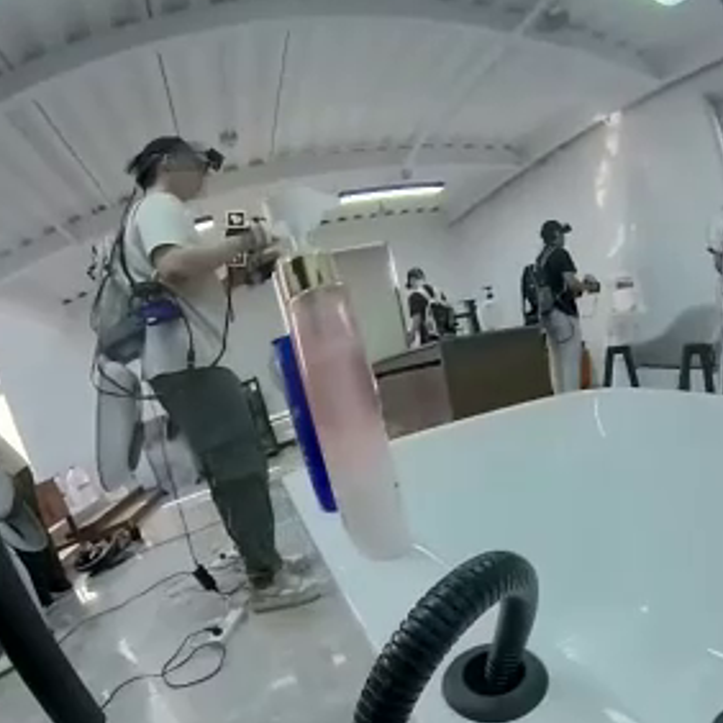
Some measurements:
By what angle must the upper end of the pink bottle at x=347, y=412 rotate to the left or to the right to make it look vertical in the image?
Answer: turn it to the right by 14°
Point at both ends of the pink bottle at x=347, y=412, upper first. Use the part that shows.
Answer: x=306, y=252 and x=384, y=559
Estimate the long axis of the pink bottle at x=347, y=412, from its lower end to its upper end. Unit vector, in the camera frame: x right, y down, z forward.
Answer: (-0.24, -0.97, 0.07)
